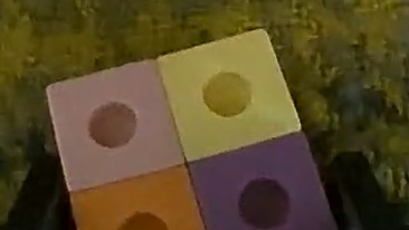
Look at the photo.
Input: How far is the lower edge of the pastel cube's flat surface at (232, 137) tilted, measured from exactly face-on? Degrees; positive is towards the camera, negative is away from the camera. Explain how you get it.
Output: Normal (right, down, forward): [-0.02, -0.32, -0.95]
Result: 17
